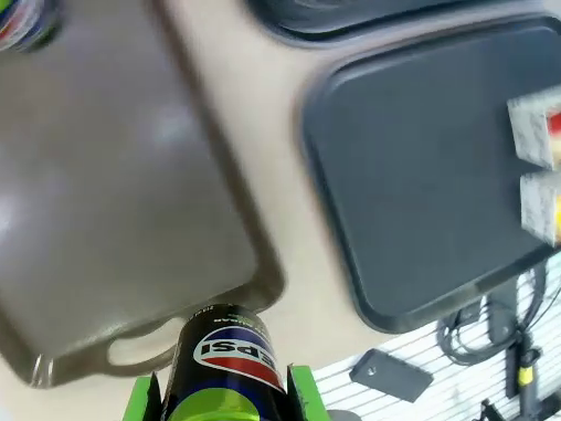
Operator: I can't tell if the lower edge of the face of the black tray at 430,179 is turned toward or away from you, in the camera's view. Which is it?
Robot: away
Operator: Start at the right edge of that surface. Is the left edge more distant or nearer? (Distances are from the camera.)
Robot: nearer
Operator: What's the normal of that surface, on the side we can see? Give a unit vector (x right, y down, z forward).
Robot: (0.16, 0.29, -0.94)
